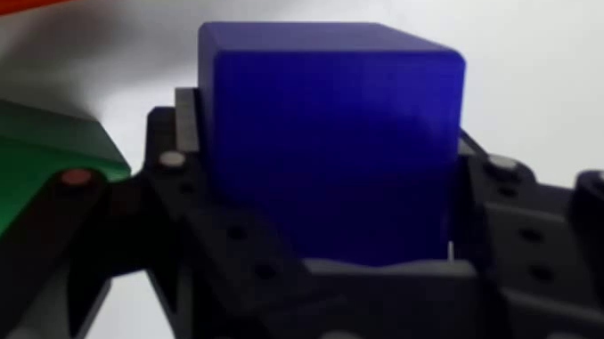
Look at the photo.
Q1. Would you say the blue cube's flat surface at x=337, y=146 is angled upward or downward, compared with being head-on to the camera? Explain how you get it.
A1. Normal (right, down, forward): [0.25, 0.34, -0.90]
Result: Down.

